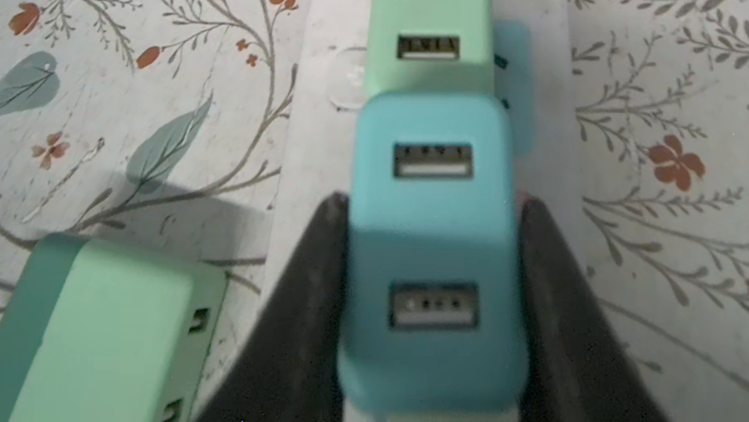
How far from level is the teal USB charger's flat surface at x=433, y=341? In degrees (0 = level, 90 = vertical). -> 7°
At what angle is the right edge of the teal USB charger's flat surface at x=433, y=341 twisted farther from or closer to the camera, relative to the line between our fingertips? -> 2° closer
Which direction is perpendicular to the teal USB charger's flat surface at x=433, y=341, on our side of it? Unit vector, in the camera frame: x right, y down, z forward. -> [-0.13, 0.03, -0.99]
